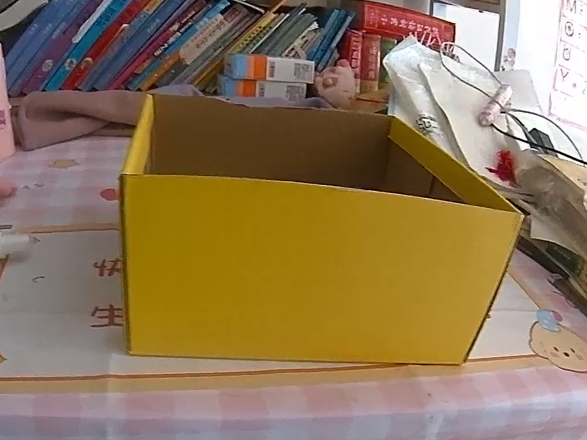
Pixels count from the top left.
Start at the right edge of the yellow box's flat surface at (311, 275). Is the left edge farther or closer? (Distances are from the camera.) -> closer
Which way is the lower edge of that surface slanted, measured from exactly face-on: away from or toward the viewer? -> away
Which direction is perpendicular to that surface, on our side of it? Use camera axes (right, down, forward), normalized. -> [0.20, 0.45, -0.87]
